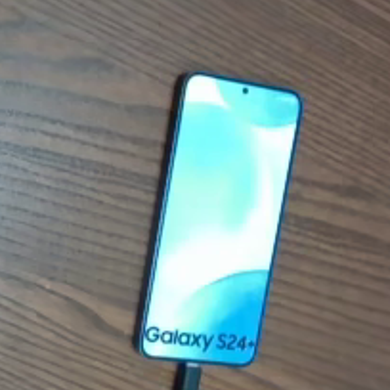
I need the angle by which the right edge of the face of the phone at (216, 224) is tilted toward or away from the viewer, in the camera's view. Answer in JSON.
{"direction": "away", "degrees": 36}
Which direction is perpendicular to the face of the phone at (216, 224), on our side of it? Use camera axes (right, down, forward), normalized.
x=0.56, y=0.02, z=-0.83
